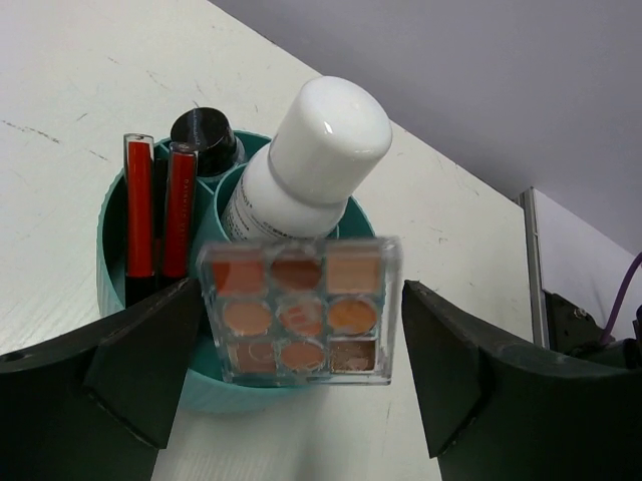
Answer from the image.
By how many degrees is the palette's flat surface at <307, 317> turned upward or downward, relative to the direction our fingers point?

Up by 23°

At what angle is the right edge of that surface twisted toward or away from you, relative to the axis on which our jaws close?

Toward by 2°

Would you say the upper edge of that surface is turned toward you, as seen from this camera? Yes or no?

Yes

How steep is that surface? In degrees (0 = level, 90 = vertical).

65°

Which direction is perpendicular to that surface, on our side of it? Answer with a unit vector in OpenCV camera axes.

(-0.02, 0.46, -0.89)

